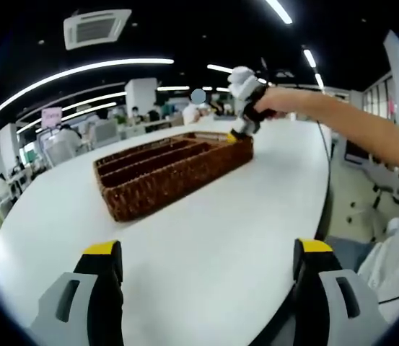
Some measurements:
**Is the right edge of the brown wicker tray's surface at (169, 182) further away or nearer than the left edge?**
Further away.

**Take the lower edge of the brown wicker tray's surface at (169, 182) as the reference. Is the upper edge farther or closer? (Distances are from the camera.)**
Closer.

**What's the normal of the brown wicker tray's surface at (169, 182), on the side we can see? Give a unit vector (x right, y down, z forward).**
[0.66, 0.18, -0.73]

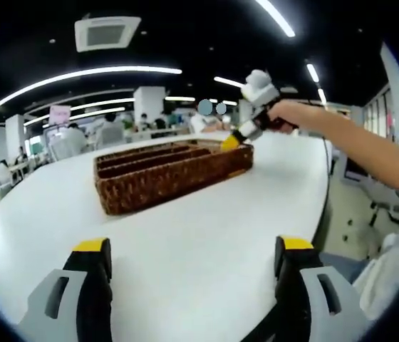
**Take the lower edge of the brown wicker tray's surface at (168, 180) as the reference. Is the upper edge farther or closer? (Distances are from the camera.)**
Closer.

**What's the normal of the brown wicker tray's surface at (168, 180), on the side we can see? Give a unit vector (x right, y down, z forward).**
[0.63, 0.17, -0.76]

